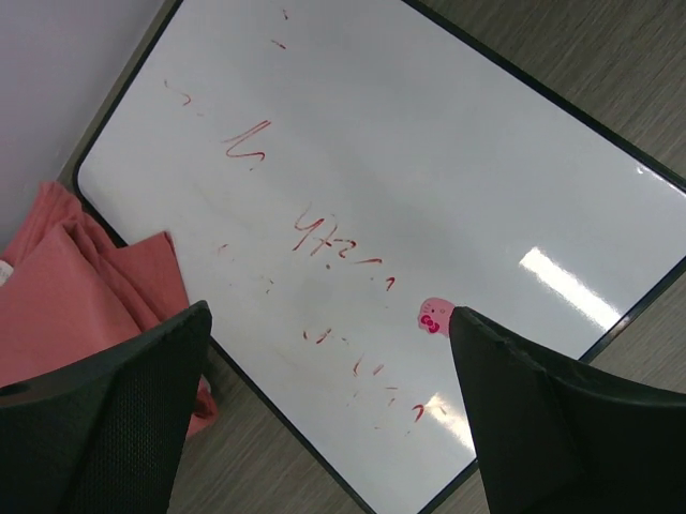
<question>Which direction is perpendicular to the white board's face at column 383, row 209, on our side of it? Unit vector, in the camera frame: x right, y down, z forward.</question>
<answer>x=-0.31, y=-0.01, z=-0.95</answer>
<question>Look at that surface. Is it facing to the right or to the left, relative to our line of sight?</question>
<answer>Left</answer>
